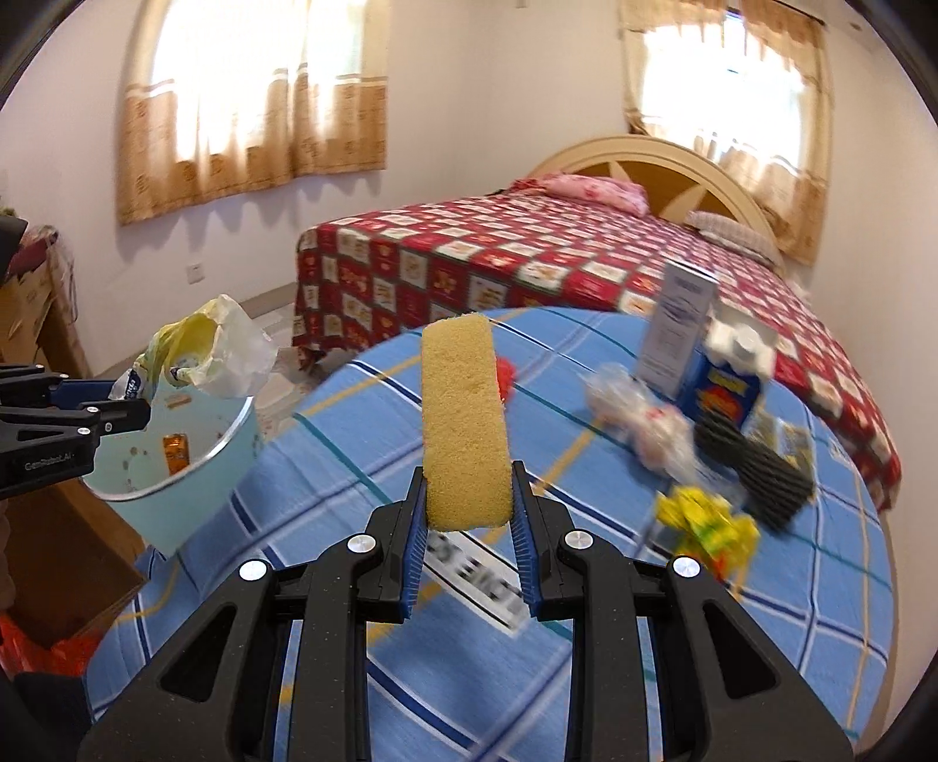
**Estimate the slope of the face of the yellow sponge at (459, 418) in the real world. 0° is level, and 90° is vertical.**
22°

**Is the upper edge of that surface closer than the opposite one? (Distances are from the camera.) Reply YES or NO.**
NO

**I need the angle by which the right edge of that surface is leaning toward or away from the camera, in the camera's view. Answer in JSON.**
{"direction": "toward", "degrees": 6}

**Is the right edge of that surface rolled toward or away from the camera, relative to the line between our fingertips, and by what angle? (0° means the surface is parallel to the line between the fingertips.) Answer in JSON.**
{"direction": "toward", "degrees": 5}

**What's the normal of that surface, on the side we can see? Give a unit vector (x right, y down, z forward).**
(-0.07, -0.55, -0.83)

